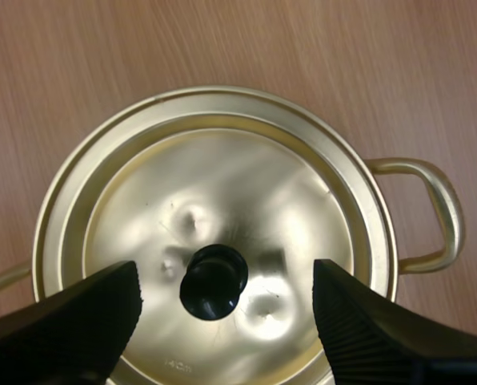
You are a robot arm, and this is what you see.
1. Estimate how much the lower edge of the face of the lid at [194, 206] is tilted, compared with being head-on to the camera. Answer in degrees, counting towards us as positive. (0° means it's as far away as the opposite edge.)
-4
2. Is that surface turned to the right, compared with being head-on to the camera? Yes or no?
no
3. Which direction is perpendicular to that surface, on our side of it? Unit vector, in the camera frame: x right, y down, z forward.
[-0.11, 0.02, -0.99]
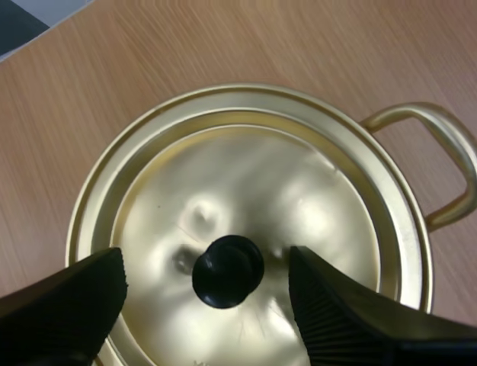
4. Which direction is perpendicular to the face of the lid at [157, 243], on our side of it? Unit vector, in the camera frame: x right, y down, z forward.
[-0.18, -0.04, -0.98]
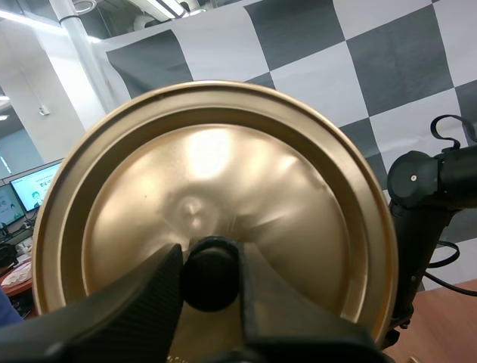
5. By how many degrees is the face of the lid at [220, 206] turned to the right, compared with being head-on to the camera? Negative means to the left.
-5
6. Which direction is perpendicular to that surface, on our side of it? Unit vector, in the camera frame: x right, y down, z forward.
[-0.02, -0.10, -1.00]
